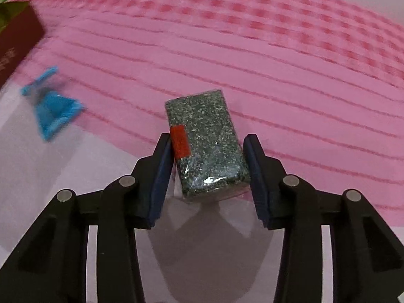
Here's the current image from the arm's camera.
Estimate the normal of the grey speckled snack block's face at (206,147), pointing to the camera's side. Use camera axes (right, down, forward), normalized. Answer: [-0.09, -0.36, -0.93]
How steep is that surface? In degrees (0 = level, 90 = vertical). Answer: 3°
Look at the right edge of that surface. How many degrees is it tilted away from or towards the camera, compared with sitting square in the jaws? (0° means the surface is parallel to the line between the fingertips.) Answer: towards the camera by 4°
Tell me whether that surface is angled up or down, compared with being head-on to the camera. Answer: up
